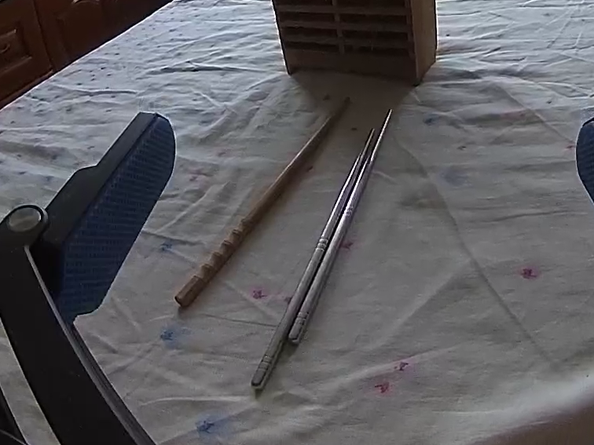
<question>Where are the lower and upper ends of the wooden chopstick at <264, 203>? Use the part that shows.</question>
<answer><178, 305> and <349, 98></answer>
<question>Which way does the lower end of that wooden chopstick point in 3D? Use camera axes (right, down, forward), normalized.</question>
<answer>x=-0.44, y=0.65, z=-0.62</answer>
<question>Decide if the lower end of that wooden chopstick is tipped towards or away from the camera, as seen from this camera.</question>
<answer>towards the camera</answer>
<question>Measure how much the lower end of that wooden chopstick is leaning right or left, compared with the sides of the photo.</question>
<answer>left by 40°</answer>
